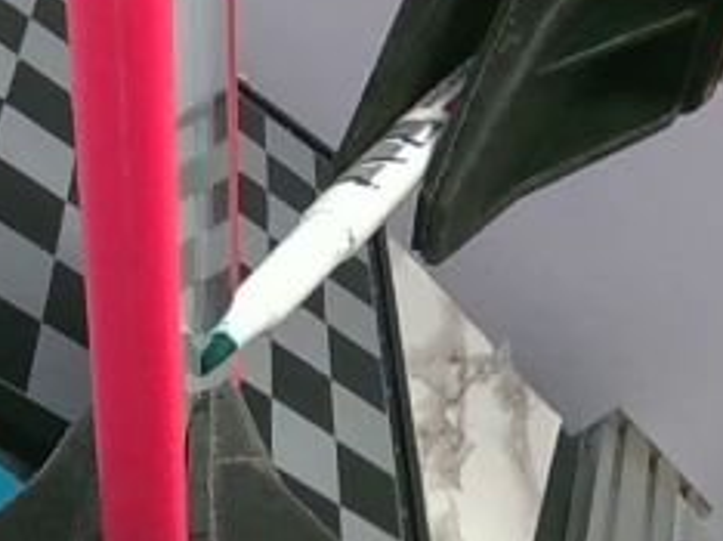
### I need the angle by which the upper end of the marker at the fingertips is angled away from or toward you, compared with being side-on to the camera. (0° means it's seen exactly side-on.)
away by 43°

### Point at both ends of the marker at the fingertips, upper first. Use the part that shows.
(479, 70) and (200, 371)

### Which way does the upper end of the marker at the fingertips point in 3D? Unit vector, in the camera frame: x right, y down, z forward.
(0.50, -0.58, 0.65)

